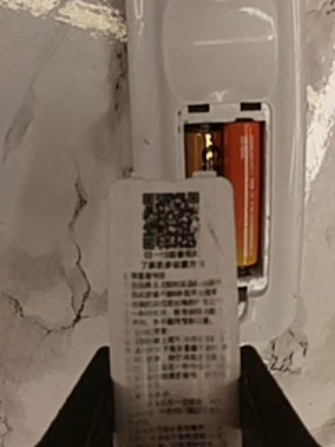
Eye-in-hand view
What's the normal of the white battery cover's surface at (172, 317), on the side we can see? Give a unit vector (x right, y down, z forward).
x=-0.02, y=-0.09, z=-1.00
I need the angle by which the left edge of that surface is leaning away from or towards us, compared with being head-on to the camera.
0 degrees
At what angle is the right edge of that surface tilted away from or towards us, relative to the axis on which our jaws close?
away by 1 degree
